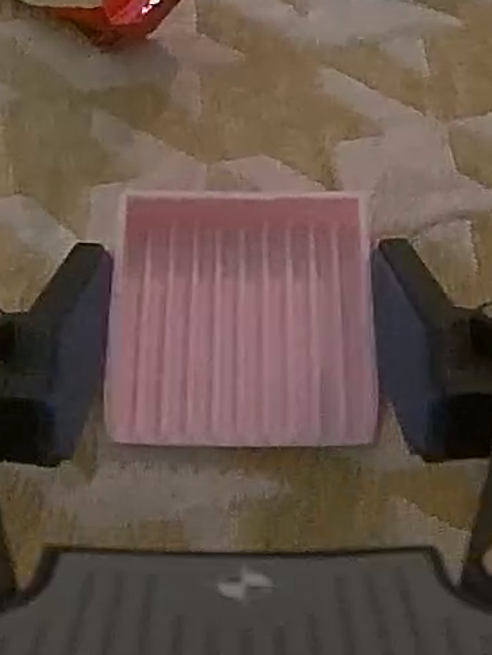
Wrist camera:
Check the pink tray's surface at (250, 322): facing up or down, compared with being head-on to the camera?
up
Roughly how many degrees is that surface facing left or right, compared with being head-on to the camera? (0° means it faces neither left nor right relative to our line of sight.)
left by 1°
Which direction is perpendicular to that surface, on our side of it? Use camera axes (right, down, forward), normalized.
[-0.02, -0.19, -0.98]
